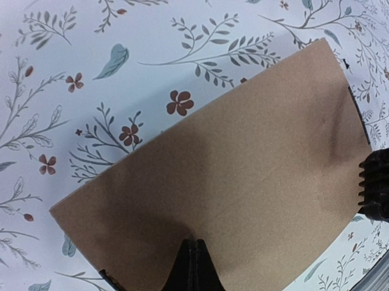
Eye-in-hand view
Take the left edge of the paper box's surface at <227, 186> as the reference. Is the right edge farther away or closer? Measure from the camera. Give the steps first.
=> Normal (right, down, forward): [0.17, -0.03, -0.99]
Result: farther away
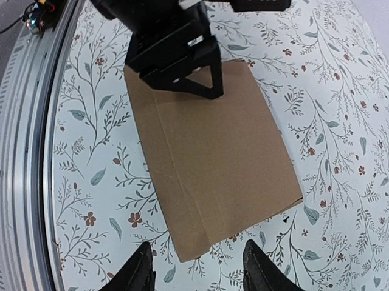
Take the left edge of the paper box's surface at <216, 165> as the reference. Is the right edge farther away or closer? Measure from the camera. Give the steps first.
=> Normal (right, down, forward): [0.18, -0.23, -0.96]
Result: farther away
